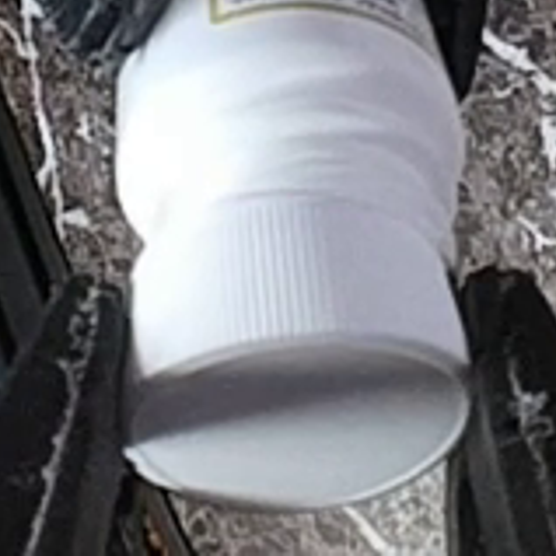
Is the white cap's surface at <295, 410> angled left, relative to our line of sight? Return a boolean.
false

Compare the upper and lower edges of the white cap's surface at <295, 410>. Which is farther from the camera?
lower

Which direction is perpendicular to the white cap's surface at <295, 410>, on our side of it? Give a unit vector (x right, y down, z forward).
(0.07, 0.79, -0.61)

